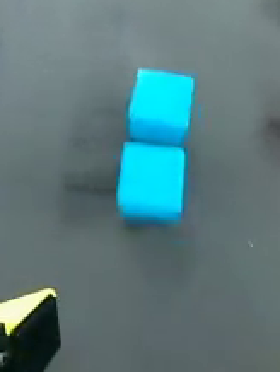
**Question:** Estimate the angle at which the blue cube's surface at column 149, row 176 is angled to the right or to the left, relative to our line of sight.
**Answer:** 0 deg

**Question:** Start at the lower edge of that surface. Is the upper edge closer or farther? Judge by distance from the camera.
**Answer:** Farther

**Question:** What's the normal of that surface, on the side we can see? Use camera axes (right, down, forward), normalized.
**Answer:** (-0.02, -0.28, -0.96)

